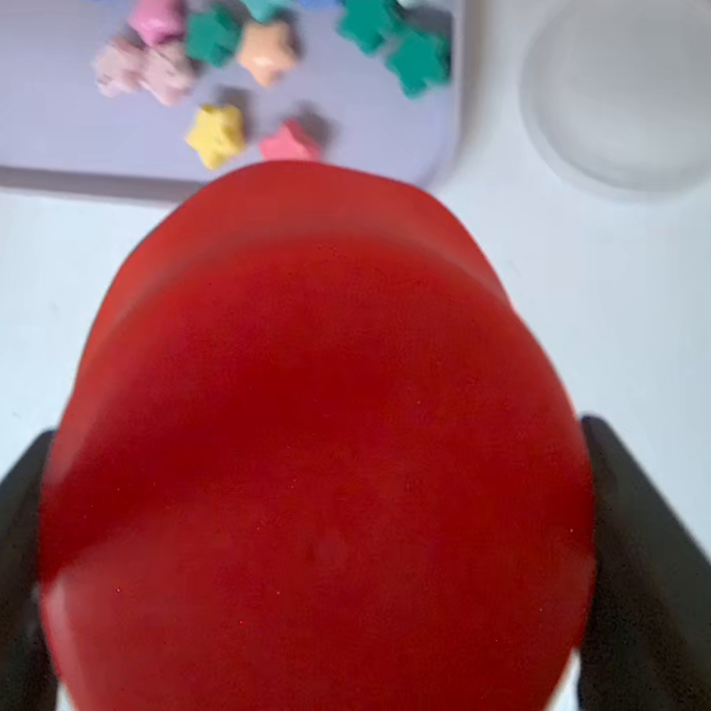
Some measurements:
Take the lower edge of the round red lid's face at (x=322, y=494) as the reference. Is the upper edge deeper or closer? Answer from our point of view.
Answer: Closer.
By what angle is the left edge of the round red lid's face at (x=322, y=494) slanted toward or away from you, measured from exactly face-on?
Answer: 7 deg toward.
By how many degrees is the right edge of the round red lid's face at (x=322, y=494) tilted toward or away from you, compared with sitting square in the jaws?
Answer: 5 deg away.
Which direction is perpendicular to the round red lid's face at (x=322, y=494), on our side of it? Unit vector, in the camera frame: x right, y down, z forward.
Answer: (0.16, 0.29, -0.94)
